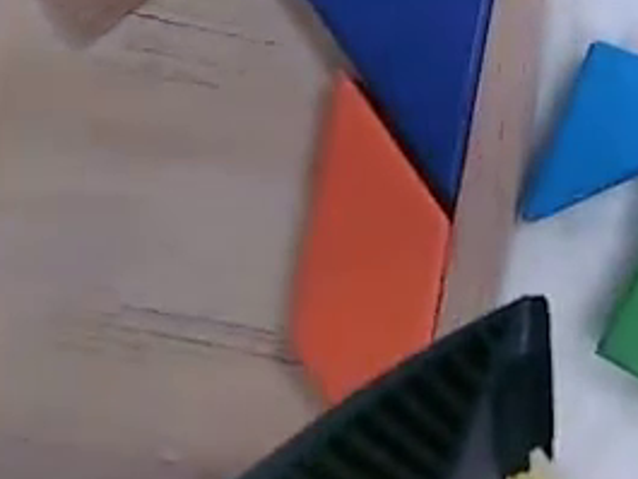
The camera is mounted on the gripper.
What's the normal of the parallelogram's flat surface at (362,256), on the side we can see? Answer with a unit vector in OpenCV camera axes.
x=-0.31, y=-0.03, z=-0.95
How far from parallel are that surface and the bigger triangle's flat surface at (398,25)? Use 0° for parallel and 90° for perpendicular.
1 degree
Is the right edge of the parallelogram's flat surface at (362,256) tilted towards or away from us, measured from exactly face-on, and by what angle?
16 degrees towards
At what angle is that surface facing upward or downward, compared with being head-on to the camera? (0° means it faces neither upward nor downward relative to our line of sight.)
1 degree up
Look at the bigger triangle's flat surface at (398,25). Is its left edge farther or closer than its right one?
farther
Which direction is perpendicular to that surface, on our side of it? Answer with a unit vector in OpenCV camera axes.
x=-0.33, y=-0.04, z=-0.94
